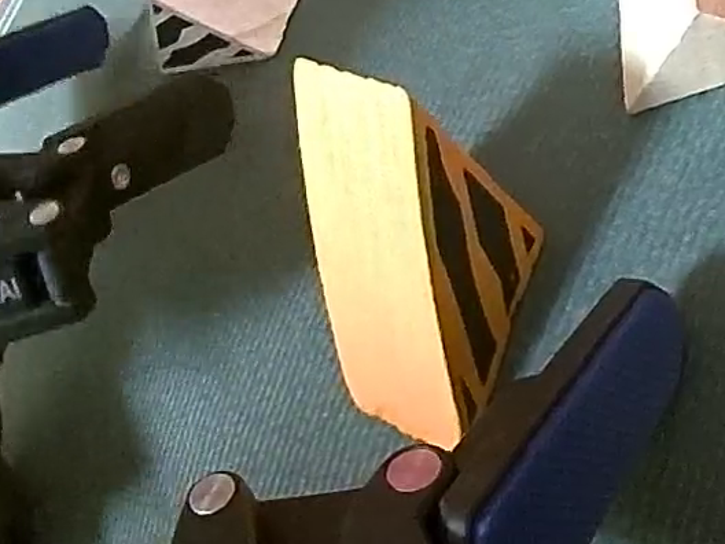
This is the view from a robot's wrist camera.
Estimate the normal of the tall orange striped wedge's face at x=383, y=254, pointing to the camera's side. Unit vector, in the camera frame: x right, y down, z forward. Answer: [-0.71, 0.37, -0.60]
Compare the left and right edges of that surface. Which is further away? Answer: The left edge.
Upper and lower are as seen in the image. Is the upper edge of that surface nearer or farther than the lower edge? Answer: Nearer.
